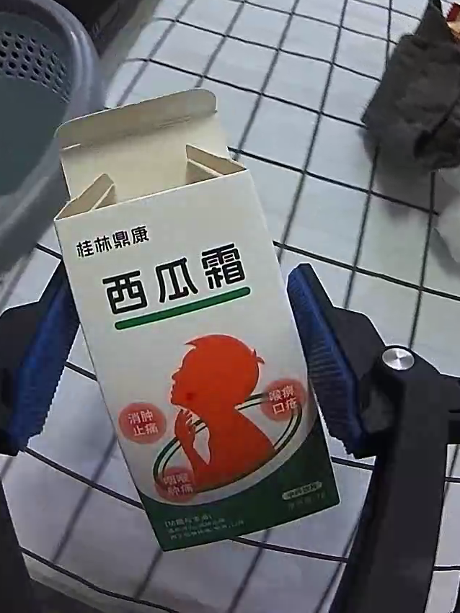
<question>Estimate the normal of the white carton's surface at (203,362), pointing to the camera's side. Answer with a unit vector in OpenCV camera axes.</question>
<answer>(0.14, 0.07, -0.99)</answer>
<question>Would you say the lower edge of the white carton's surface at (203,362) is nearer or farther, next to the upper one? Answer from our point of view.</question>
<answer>farther</answer>
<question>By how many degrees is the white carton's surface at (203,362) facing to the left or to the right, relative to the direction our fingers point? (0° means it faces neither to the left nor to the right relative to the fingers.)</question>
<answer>2° to the right</answer>
